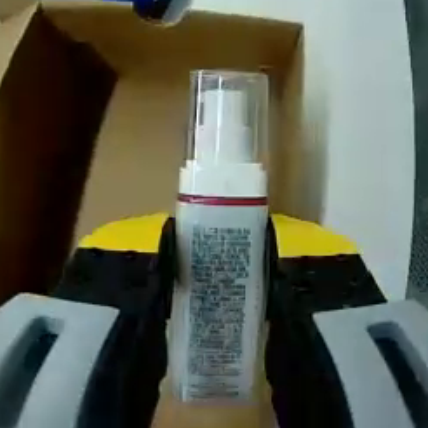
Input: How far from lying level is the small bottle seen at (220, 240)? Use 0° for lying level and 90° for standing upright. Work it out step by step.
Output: Ends: lower (209, 403); upper (230, 72)
Axis, upper to lower (right, down, forward): x=-0.06, y=1.00, z=0.05
Up: x=-0.03, y=-0.09, z=-1.00
Result: 8 deg.
